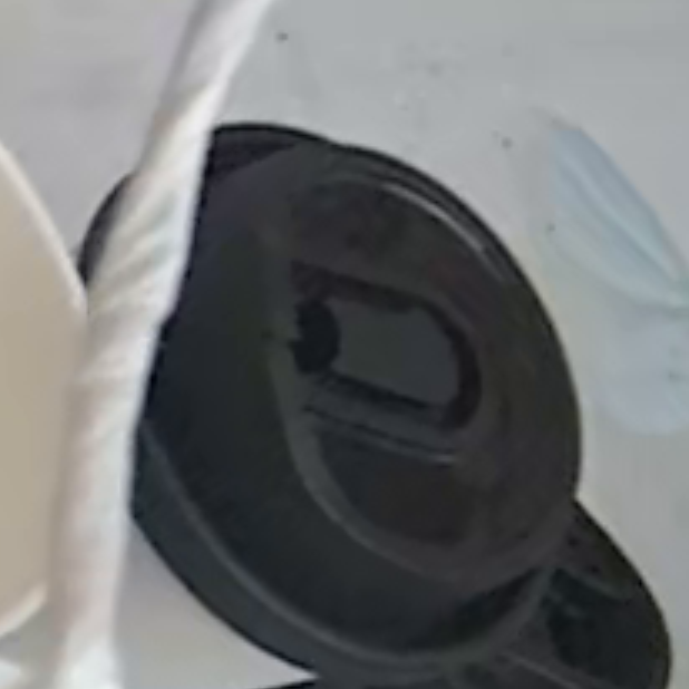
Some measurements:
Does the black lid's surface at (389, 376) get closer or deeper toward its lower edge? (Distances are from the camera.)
Closer.
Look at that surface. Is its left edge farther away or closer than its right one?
Closer.
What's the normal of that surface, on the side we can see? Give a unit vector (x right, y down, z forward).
x=0.70, y=-0.36, z=-0.62
